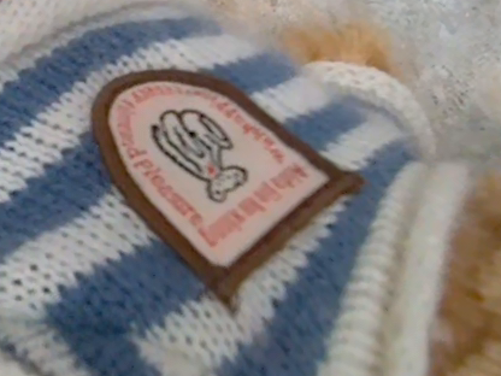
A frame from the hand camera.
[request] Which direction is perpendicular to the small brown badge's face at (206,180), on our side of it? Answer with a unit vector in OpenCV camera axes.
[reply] x=0.45, y=-0.58, z=-0.69
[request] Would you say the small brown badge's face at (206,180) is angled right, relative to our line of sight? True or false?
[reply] true
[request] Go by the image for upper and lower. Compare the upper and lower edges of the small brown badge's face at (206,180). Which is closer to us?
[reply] lower
